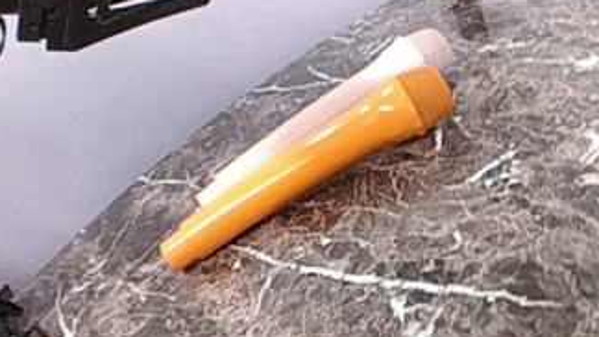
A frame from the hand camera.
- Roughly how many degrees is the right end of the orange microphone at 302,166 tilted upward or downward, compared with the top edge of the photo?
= Upward by 32 degrees
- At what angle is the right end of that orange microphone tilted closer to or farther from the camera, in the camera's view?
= Closer to the camera by 8 degrees
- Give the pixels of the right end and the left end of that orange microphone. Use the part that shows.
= 446,83 and 165,260
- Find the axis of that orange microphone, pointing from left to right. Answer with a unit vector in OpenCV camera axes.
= [0.85, -0.52, -0.13]
